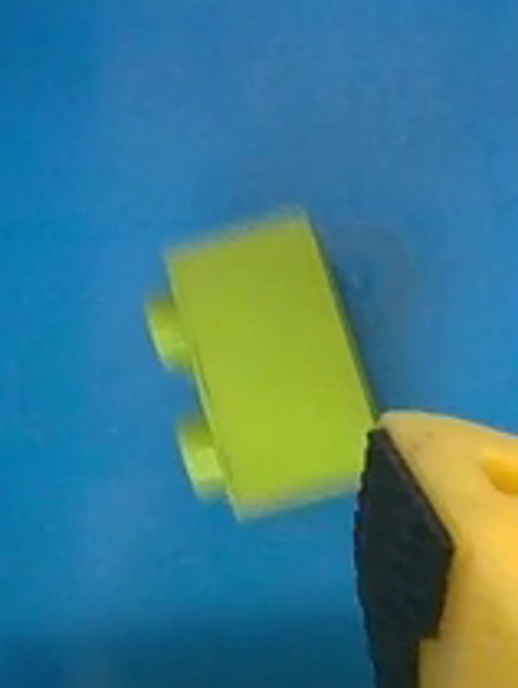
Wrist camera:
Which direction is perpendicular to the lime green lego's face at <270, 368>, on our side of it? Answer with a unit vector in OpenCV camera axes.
(-0.09, -0.12, -0.99)

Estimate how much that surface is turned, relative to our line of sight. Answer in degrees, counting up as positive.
6

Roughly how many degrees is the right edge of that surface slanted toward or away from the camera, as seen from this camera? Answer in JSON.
{"direction": "toward", "degrees": 5}

